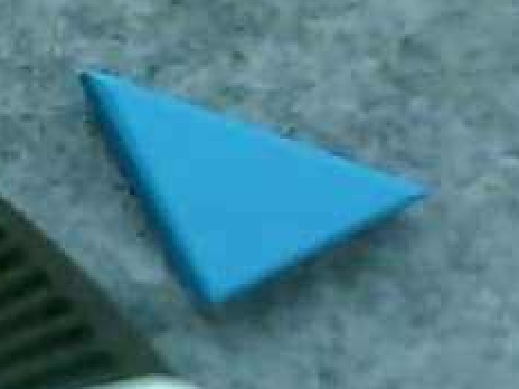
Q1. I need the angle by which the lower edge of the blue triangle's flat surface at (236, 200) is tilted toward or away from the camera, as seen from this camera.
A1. 3 degrees toward the camera.

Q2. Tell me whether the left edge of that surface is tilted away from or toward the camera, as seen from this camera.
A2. Toward the camera.

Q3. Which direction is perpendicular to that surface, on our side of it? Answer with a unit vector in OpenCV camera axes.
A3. x=0.34, y=-0.06, z=-0.94

